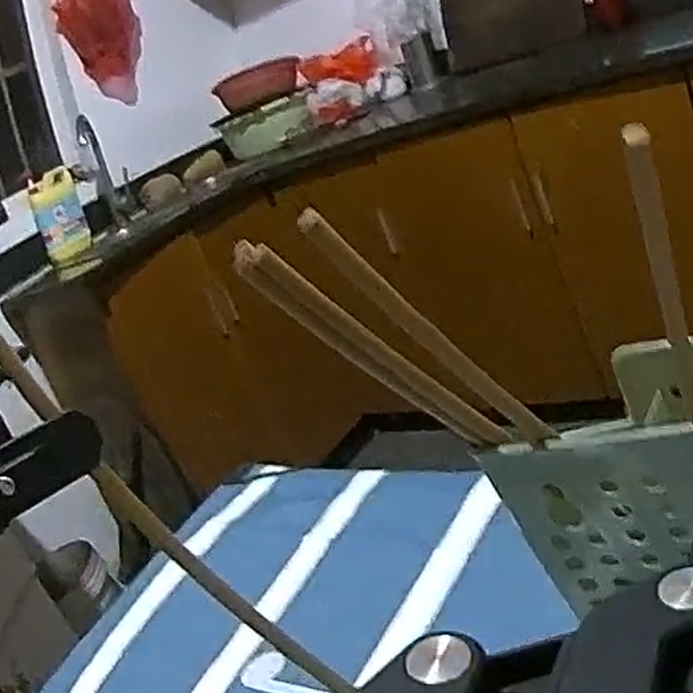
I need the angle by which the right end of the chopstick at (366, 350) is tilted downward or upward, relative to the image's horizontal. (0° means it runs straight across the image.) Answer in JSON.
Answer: {"direction": "down", "degrees": 37}
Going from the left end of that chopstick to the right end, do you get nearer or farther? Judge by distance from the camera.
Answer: farther
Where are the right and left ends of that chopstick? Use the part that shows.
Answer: (504, 448) and (236, 244)
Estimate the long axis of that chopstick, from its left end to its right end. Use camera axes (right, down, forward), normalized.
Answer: (0.78, 0.55, 0.31)
